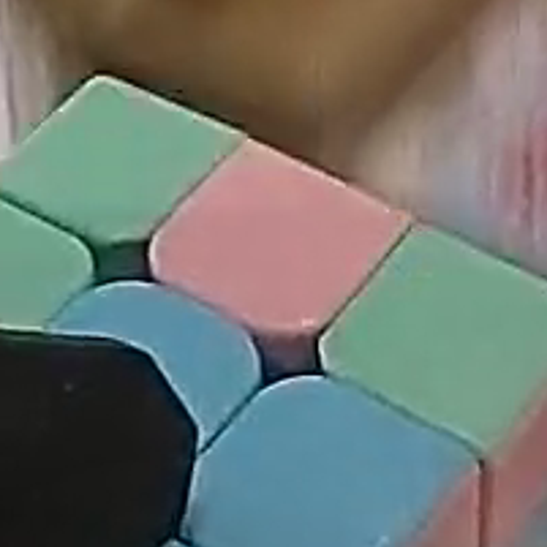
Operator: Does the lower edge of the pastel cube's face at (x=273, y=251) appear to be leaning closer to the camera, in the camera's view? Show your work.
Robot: Normal (right, down, forward): [-0.05, -0.60, -0.80]
Result: Yes.
